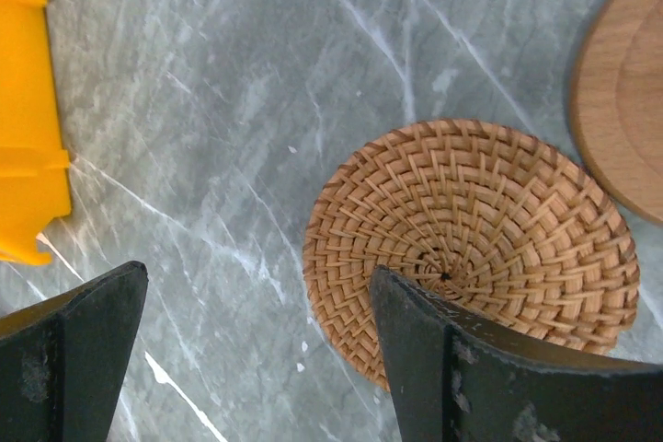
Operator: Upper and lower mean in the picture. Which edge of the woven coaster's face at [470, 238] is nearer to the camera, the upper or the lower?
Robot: upper
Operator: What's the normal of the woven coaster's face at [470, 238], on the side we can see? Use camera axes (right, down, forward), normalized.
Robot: (-0.33, 0.15, -0.93)
